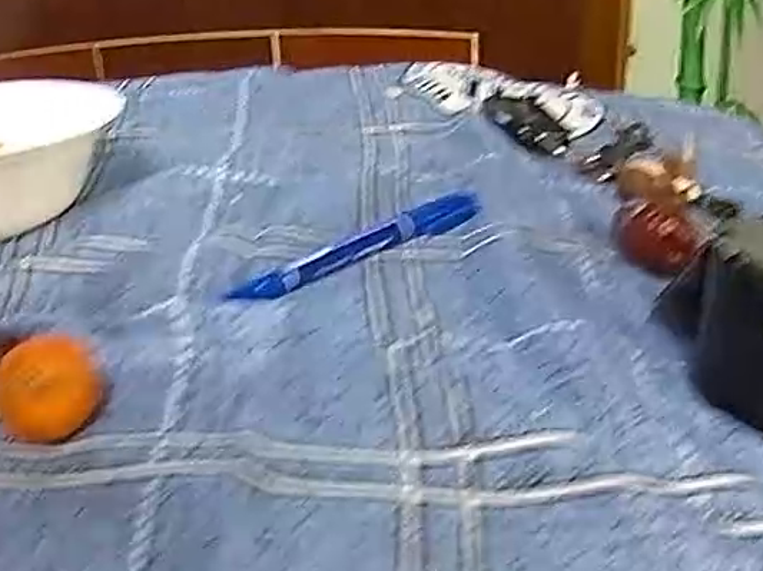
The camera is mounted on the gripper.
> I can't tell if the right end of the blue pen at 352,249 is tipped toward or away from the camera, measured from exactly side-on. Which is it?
away from the camera
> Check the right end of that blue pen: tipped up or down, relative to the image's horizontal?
up
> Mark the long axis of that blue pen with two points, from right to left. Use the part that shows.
477,198 and 229,306
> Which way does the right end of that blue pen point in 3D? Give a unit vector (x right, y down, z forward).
[0.68, -0.34, 0.65]
